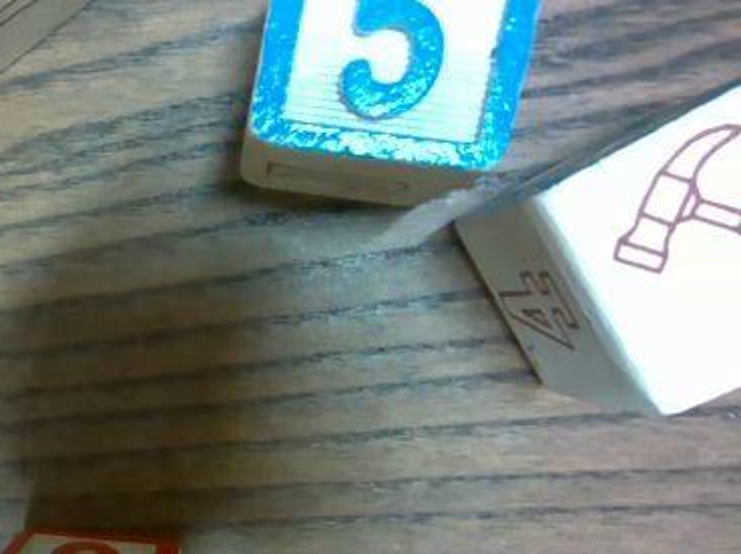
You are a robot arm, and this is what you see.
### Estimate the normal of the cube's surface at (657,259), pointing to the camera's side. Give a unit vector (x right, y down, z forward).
x=0.19, y=-0.01, z=-0.98

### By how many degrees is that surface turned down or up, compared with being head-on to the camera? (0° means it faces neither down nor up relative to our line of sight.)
1° up

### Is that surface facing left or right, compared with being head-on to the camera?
right

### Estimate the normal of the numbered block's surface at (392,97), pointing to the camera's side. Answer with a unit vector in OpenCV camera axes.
x=0.20, y=-0.02, z=-0.98

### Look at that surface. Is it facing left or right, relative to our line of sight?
right

